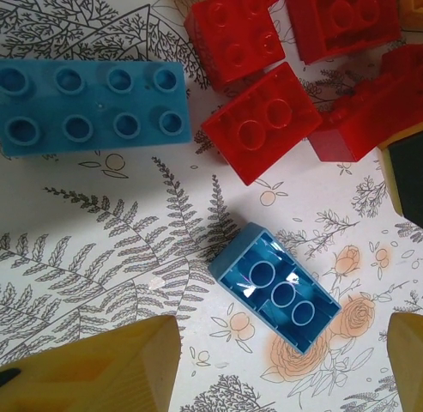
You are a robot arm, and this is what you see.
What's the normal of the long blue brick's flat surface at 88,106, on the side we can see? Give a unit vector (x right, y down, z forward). x=0.23, y=0.11, z=-0.97
